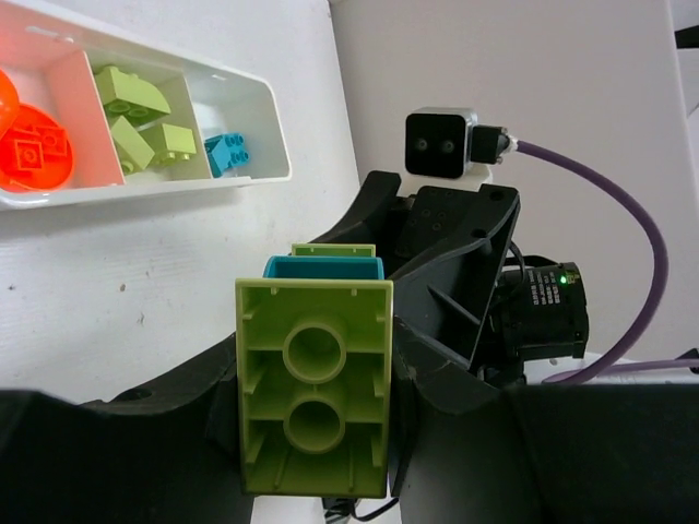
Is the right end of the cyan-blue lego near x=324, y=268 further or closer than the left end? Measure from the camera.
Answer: closer
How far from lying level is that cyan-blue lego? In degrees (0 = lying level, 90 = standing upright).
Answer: 71 degrees
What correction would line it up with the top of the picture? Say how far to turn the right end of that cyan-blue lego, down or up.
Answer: 0 degrees
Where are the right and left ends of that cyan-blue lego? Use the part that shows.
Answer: x=383, y=268 and x=263, y=267
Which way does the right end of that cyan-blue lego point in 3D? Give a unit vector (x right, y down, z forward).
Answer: (1.00, 0.00, -0.08)
